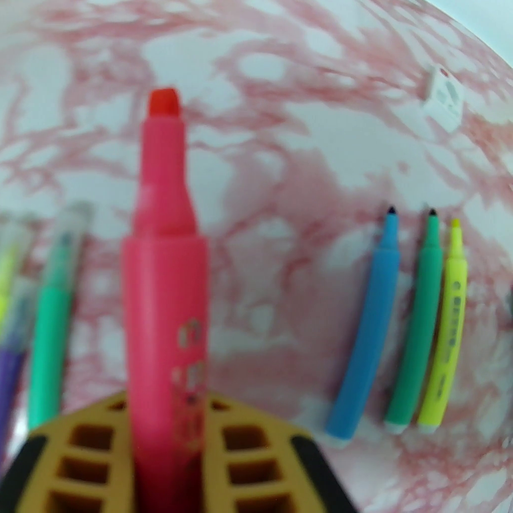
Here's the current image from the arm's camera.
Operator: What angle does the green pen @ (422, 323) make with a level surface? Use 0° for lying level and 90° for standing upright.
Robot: 1°
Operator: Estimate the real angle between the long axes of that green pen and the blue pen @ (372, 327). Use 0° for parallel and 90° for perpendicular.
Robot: 2°
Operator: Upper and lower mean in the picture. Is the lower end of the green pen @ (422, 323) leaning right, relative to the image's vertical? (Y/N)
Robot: N
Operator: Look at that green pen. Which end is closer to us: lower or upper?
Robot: Lower
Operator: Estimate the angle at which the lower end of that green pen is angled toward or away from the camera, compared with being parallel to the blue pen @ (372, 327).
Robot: 0°
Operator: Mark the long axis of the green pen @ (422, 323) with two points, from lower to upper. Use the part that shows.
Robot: (391, 433) and (433, 209)
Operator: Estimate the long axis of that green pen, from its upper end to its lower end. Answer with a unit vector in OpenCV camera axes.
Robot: (-0.24, 0.94, -0.24)
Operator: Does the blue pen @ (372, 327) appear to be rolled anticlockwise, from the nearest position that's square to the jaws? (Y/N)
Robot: N
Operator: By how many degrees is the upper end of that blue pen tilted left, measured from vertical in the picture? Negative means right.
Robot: -15
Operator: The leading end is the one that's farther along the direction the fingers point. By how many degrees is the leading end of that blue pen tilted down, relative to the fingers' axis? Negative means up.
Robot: -51
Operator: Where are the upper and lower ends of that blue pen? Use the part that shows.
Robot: (393, 207) and (332, 442)
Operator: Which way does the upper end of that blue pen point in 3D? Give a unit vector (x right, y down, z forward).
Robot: (0.27, -0.94, 0.22)
